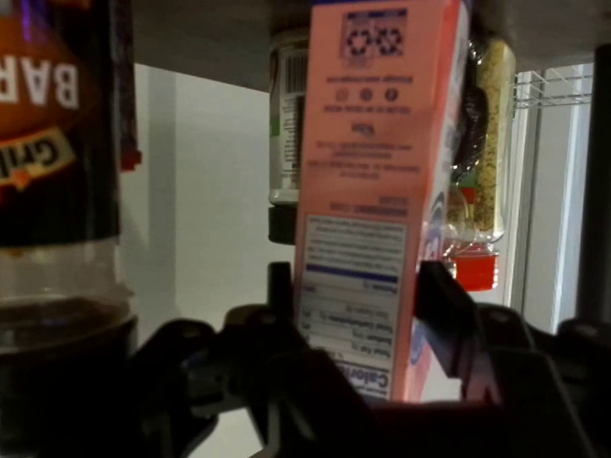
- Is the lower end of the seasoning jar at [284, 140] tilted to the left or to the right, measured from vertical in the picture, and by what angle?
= left by 2 deg
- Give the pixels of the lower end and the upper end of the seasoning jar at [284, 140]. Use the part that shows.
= [280, 244] and [289, 28]
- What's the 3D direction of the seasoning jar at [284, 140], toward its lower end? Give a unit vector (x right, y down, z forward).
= (-0.04, 0.99, 0.10)
